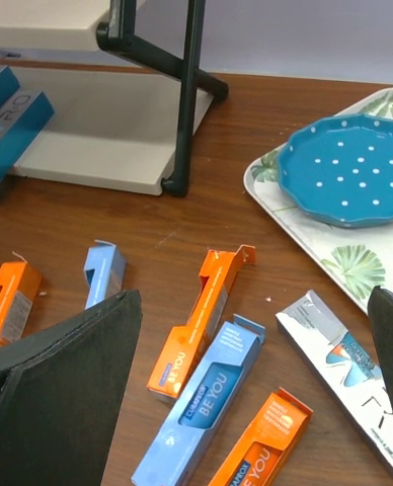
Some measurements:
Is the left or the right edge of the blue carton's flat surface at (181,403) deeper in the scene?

the left edge

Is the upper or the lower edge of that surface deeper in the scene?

the upper edge

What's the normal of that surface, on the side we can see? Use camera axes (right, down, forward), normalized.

x=-0.21, y=-0.57, z=-0.80

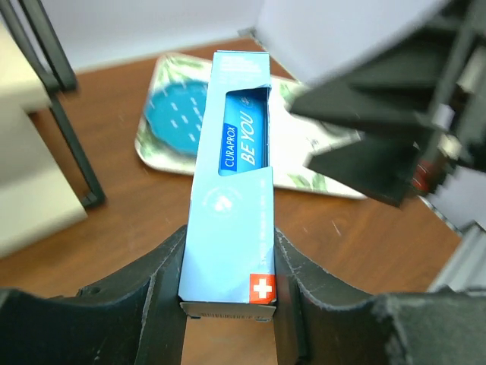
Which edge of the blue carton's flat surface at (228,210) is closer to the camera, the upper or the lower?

the lower edge

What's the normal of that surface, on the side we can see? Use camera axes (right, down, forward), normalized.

x=0.03, y=-0.57, z=-0.82

